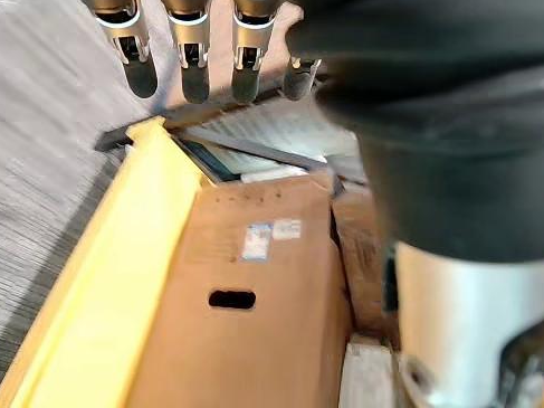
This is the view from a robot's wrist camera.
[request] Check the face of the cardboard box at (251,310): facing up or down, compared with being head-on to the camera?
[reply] Up
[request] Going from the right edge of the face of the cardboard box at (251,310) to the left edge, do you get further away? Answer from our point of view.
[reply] Yep
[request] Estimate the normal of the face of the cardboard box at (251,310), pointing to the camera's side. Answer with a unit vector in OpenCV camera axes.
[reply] x=-0.42, y=-0.53, z=-0.74
